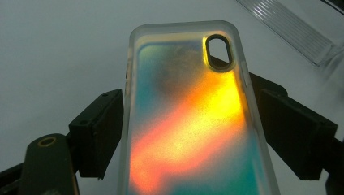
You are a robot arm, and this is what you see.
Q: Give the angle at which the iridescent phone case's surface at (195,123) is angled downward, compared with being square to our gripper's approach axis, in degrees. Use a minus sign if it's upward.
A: -41
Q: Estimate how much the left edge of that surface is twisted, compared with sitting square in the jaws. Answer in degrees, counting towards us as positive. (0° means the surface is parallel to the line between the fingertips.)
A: -3
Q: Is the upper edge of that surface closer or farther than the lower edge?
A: farther
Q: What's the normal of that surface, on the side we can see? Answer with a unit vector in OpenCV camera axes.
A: [-0.06, -0.39, -0.92]
